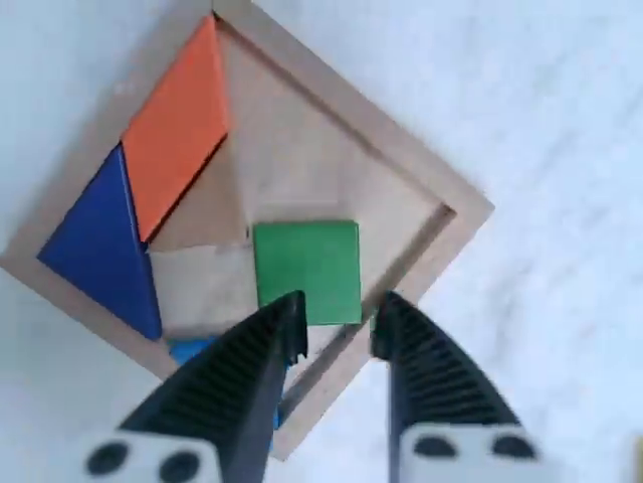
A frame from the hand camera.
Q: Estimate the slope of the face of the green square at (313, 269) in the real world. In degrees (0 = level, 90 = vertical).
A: 3°
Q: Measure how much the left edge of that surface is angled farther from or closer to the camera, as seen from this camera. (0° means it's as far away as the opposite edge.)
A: 1° farther
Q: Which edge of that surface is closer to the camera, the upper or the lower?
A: upper
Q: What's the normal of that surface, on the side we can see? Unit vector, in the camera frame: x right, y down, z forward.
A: x=-0.01, y=0.17, z=-0.98
